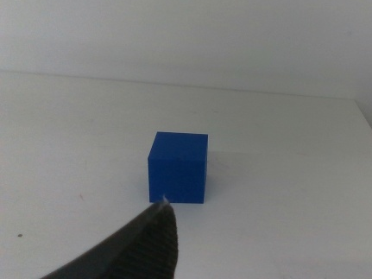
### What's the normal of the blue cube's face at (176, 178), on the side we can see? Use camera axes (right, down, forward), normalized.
(-0.11, 0.50, -0.86)

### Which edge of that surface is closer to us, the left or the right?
right

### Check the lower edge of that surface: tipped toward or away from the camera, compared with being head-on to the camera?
away

